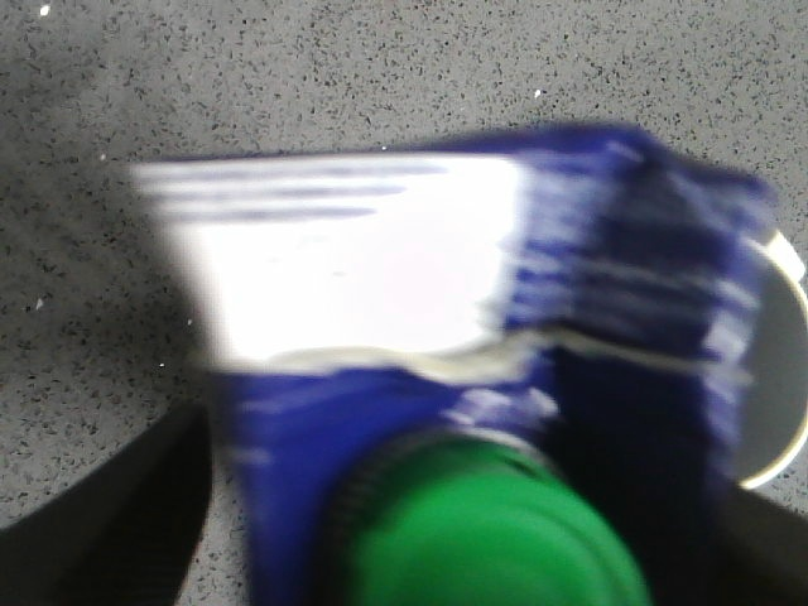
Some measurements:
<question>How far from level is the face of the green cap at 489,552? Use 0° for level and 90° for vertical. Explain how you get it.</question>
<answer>Normal (right, down, forward): (0.06, 0.22, -0.97)
Up: (0.20, -0.11, -0.97)
Result: 21 degrees</answer>
